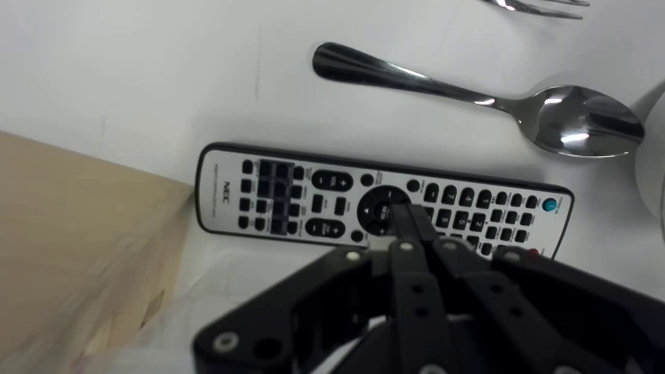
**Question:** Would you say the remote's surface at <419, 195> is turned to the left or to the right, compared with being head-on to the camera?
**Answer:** right

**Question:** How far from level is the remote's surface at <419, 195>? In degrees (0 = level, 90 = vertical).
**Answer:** 3 degrees

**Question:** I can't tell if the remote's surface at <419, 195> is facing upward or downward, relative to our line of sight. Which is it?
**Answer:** down

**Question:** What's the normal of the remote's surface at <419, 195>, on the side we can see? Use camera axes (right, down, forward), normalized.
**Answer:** [0.09, 0.35, -0.93]

